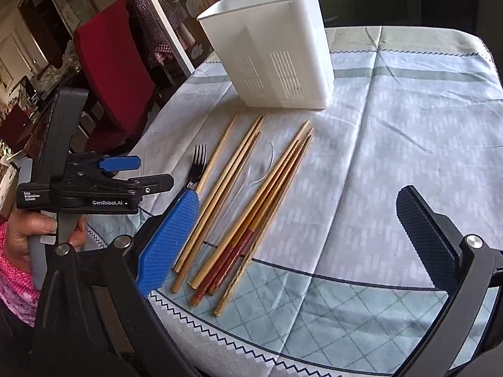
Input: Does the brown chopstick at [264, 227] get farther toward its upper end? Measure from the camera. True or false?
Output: true
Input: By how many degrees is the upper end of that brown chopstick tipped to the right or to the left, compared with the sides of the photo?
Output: to the right by 28 degrees
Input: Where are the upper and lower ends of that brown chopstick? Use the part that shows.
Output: [312, 134] and [215, 316]
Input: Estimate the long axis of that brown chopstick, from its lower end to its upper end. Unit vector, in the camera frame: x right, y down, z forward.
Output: x=0.48, y=-0.83, z=0.27
